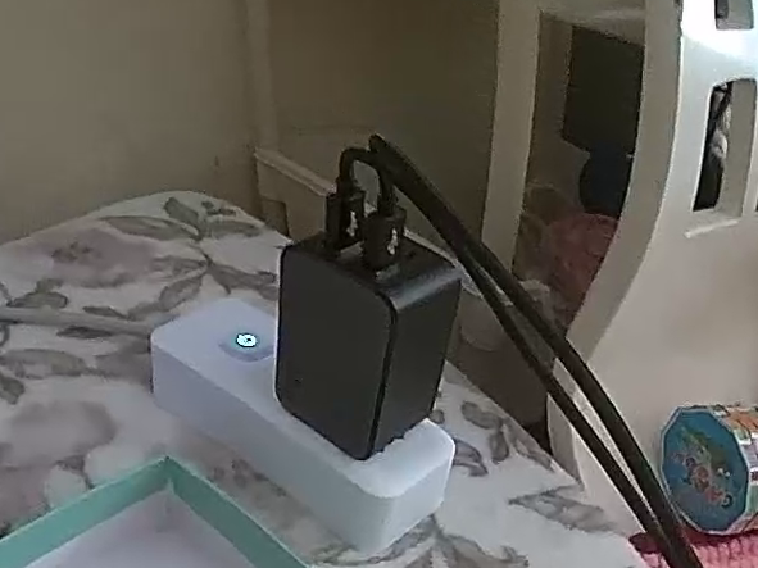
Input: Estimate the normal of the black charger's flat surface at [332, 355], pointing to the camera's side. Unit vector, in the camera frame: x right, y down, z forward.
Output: x=-0.55, y=0.35, z=-0.76
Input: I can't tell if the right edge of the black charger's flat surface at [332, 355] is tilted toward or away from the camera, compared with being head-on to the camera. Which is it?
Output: toward the camera
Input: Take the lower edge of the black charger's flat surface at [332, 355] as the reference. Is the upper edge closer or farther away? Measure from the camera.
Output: closer
